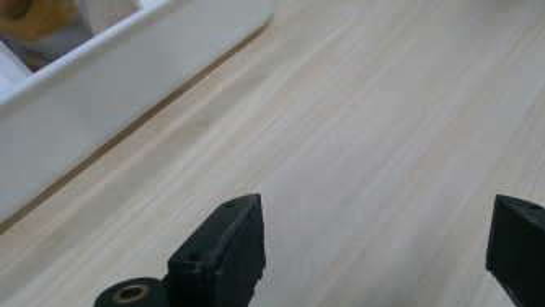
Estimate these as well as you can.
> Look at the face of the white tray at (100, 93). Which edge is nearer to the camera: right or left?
Left.
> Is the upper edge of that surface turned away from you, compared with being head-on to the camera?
No.
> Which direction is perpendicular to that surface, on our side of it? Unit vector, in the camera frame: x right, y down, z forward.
[0.76, 0.54, -0.35]
